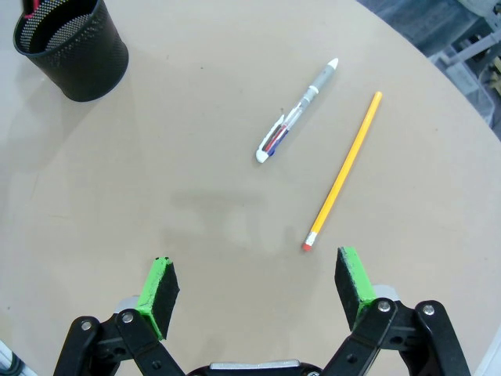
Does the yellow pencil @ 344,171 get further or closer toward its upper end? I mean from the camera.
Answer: further
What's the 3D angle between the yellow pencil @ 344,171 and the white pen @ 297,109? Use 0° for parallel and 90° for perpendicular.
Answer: 9°
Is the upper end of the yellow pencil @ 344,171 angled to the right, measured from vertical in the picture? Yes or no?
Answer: yes
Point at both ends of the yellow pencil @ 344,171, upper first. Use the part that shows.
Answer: 379,91 and 304,250
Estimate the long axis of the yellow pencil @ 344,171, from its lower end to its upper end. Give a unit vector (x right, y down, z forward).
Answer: (0.50, -0.85, 0.18)
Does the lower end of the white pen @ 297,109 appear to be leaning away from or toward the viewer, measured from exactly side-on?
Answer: toward
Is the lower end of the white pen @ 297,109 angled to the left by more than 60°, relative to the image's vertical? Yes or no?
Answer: no
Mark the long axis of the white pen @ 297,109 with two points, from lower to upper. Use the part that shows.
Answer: 256,159 and 338,59
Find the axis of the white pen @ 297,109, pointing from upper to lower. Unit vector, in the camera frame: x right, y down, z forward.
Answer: (-0.61, 0.78, -0.13)
